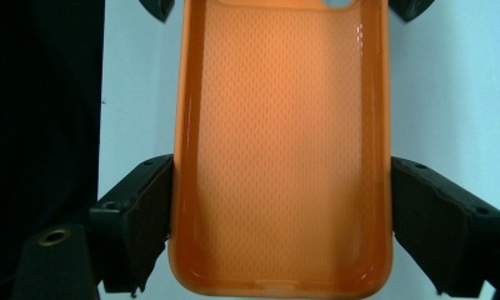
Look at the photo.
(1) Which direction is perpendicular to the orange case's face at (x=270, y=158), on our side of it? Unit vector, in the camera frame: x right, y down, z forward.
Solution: [0.00, -0.14, -0.99]
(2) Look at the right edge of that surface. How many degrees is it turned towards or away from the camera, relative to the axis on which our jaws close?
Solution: 0°
